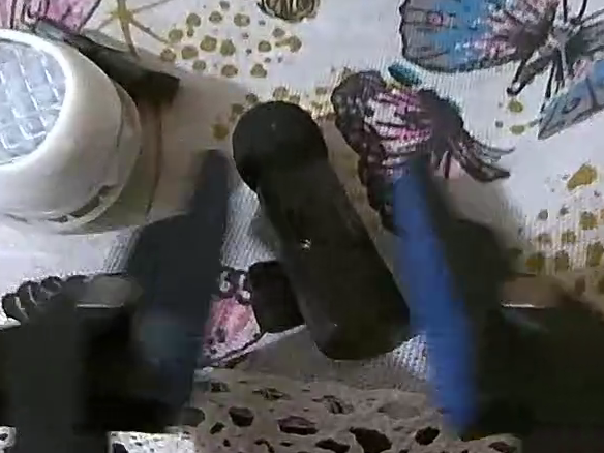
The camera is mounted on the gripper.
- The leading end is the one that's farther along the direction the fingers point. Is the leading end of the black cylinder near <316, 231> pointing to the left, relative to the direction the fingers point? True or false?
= True.
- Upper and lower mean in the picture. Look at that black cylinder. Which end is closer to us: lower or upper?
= Lower.
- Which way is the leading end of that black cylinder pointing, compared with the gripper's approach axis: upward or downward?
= Up.
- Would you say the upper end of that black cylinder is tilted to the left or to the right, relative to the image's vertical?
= Left.
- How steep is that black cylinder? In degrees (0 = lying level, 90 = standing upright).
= 15°.
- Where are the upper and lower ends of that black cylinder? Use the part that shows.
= <259, 102> and <376, 357>
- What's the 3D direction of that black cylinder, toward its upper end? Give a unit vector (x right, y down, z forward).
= (-0.31, -0.72, 0.63)
